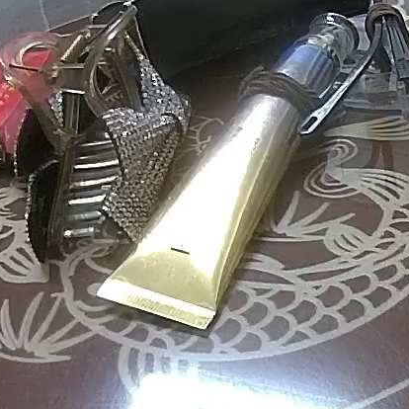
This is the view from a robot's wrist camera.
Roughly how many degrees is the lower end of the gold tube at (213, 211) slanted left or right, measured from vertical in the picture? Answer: left by 32°
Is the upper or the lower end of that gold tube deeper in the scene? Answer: upper
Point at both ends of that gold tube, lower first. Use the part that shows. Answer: (147, 325) and (285, 100)
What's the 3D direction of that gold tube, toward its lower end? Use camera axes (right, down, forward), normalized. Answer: x=-0.45, y=0.72, z=-0.53
